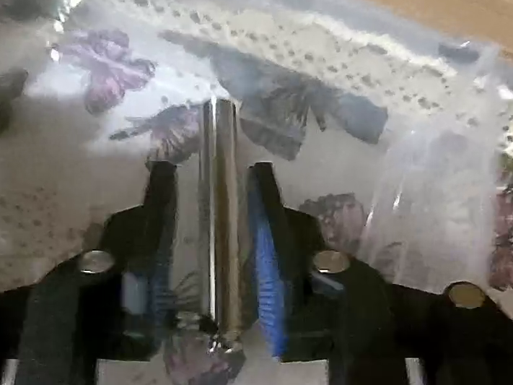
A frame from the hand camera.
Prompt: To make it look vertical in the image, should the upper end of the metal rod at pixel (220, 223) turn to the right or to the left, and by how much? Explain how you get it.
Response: Ends: upper (215, 97); lower (224, 348)
Result: turn it right by 2 degrees

